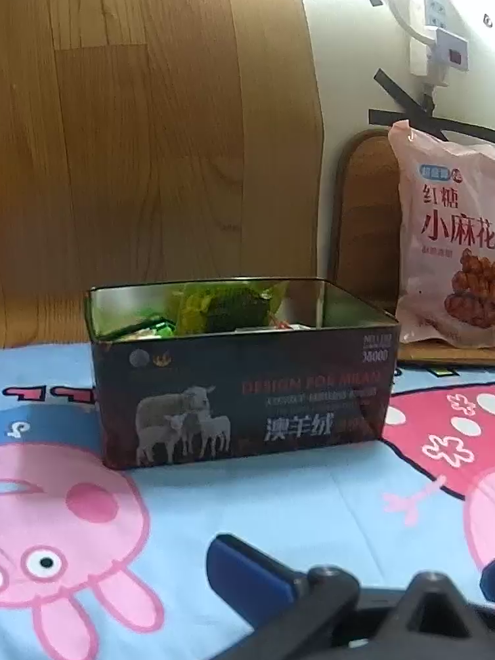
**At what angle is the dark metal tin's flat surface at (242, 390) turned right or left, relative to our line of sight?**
21° right.

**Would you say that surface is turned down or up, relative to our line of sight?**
Down.

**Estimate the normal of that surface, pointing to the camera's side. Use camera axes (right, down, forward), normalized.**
x=0.34, y=0.33, z=-0.88

